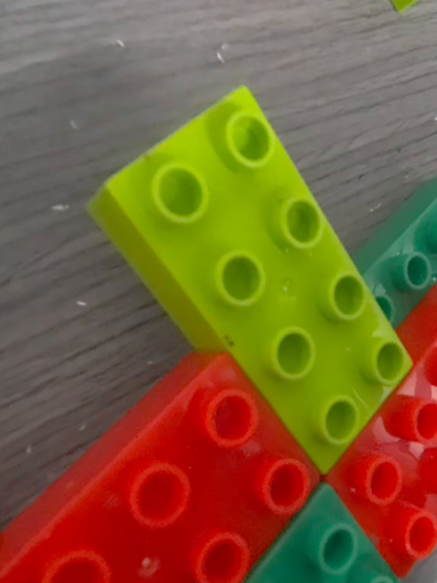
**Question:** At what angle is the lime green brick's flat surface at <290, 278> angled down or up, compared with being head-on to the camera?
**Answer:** 4° up

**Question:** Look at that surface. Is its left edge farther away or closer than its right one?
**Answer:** closer

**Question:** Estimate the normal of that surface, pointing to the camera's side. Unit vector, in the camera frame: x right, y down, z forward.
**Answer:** [0.32, -0.04, -0.95]

